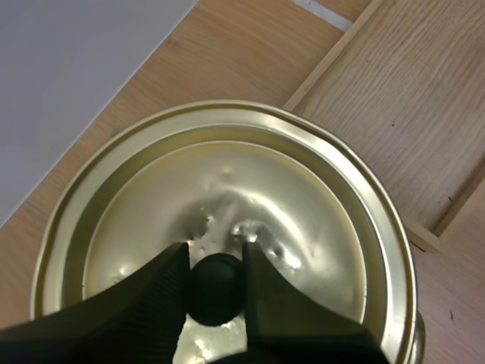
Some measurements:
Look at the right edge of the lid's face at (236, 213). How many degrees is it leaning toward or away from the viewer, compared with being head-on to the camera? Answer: 2° toward
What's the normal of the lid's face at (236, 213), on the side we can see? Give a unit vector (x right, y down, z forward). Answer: (-0.02, -0.09, -1.00)
